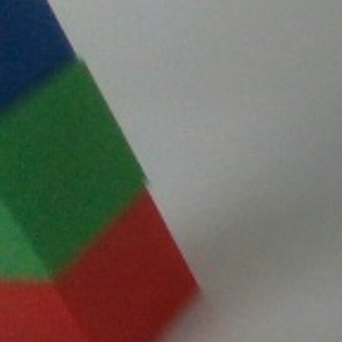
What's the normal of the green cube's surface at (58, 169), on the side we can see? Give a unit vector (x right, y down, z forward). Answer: x=0.76, y=0.03, z=-0.65
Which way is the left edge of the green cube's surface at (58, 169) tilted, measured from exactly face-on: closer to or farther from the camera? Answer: Closer to the camera.
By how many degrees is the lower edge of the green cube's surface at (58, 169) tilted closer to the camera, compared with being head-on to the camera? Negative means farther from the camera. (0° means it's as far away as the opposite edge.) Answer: -2
